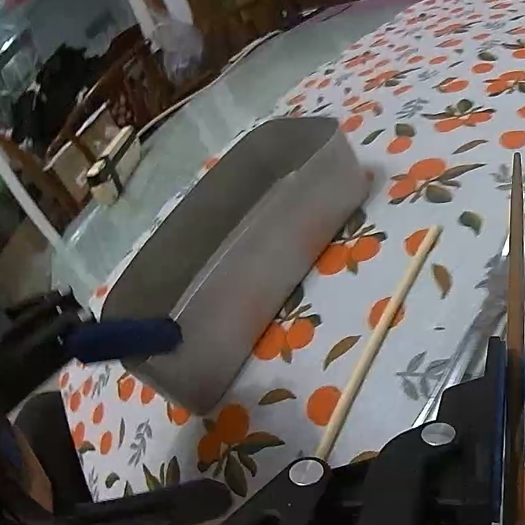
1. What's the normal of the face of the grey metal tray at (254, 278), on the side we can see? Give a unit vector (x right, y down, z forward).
(0.51, 0.21, -0.83)
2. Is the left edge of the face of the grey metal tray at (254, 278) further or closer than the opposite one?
Closer
